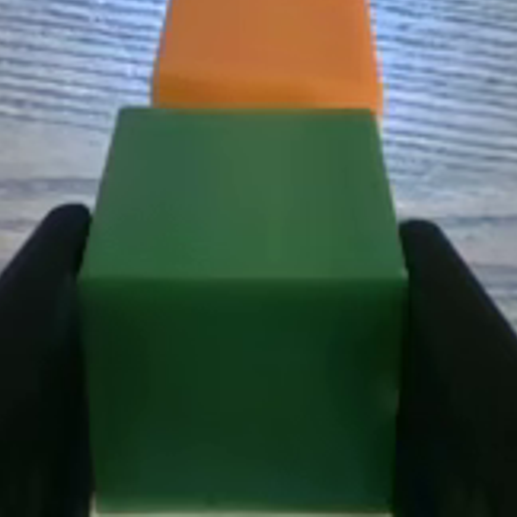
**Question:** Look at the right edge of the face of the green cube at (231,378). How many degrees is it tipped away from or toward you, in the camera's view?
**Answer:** 0 degrees

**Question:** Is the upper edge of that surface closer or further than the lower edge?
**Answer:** closer

